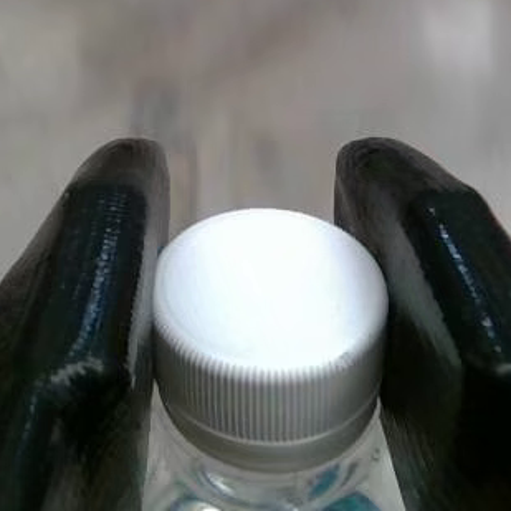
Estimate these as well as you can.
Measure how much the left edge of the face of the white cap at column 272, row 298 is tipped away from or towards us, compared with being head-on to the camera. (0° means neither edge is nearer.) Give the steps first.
Normal (right, down, forward): (0.00, -0.72, -0.69)
Result: Towards by 1°.

